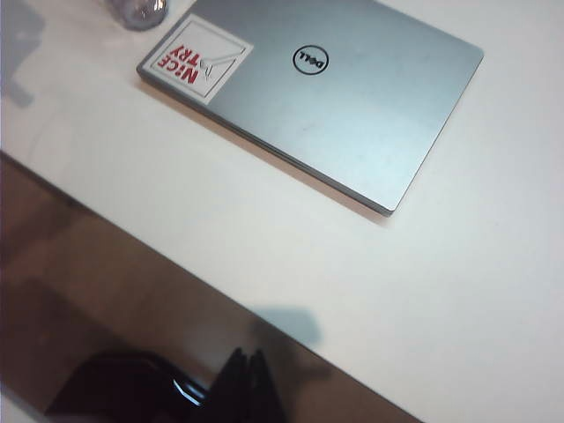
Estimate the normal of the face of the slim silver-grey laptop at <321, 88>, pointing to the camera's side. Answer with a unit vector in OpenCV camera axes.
(-0.03, -0.34, -0.94)
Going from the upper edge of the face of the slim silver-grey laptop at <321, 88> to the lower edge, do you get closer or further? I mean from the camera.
Closer.
